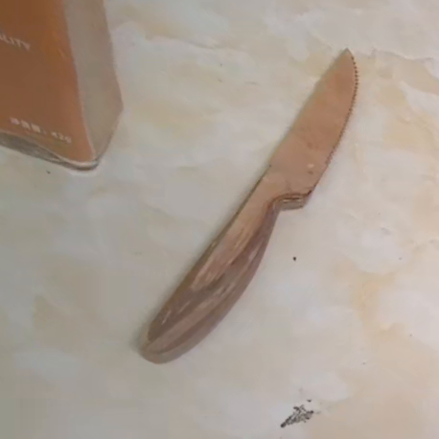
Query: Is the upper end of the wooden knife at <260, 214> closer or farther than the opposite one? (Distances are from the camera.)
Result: farther
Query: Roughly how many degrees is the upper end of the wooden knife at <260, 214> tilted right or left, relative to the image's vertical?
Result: 34 degrees right
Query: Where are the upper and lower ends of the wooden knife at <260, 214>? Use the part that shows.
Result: <362, 64> and <158, 365>
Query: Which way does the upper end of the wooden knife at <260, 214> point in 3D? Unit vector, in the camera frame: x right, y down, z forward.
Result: [0.45, -0.61, 0.66]
